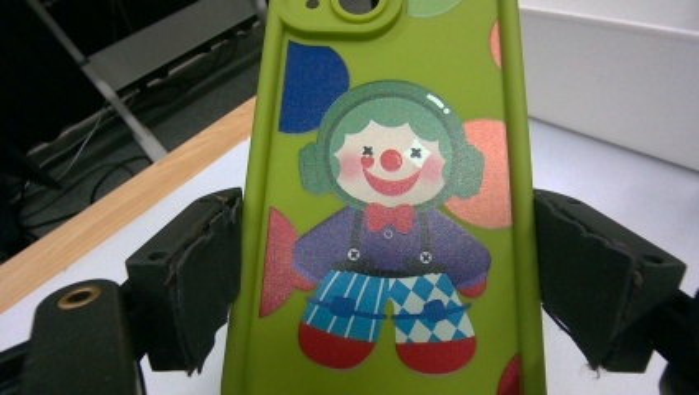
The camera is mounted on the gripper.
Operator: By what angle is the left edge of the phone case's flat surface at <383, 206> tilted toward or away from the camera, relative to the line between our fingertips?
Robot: Away from the camera by 2°
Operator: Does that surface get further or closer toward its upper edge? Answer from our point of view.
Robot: Further
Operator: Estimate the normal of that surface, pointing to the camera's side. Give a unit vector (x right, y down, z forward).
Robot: [-0.04, -0.24, -0.97]
